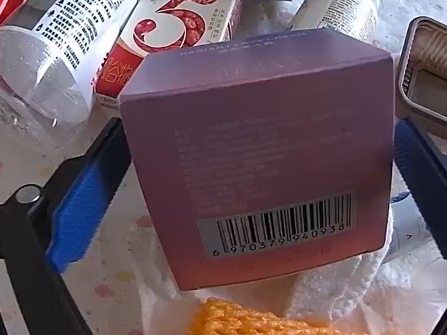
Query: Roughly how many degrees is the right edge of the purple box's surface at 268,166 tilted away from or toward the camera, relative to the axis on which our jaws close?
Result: 7° away from the camera
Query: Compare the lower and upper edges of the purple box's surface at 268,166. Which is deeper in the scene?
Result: The lower edge
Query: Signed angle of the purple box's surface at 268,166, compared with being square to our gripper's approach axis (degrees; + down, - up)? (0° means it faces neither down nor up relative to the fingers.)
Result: -7
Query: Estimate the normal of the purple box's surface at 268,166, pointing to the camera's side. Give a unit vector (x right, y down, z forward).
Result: (0.05, 0.51, -0.86)
